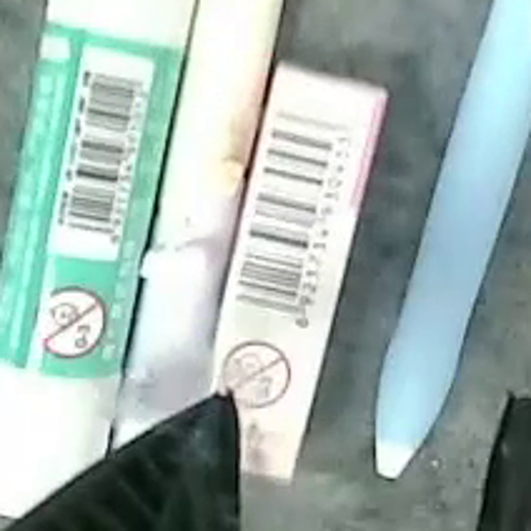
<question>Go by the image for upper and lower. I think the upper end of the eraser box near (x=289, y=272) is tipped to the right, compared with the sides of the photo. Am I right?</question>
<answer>yep</answer>
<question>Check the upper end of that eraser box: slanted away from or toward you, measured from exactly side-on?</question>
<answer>toward me</answer>
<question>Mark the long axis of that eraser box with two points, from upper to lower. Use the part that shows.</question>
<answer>(x=327, y=71) and (x=251, y=475)</answer>
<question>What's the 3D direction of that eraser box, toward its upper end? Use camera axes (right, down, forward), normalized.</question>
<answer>(0.18, -0.97, -0.18)</answer>
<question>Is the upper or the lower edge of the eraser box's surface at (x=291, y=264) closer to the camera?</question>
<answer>the upper edge</answer>
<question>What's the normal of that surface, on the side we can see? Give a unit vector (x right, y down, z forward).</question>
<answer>(-0.02, 0.18, -0.98)</answer>
